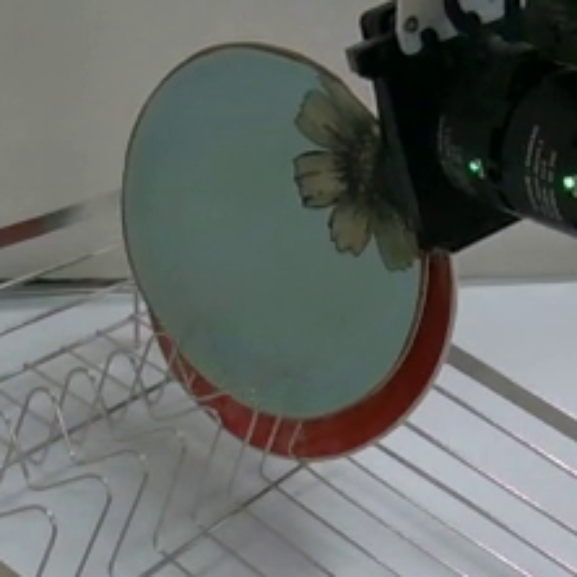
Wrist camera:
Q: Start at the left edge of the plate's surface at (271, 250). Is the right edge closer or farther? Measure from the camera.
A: closer
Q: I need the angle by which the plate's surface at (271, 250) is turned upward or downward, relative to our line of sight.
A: down by 17 degrees
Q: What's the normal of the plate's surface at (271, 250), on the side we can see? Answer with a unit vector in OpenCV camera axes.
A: x=-0.43, y=0.30, z=-0.85
